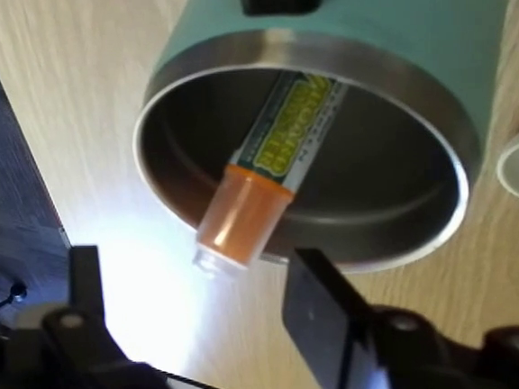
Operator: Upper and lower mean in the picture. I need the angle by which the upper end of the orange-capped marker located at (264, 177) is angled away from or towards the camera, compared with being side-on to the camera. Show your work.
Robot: Ends: upper (320, 74); lower (211, 273)
Axis, lower to upper (right, down, forward): x=0.46, y=-0.89, z=-0.03
Result: 0 degrees
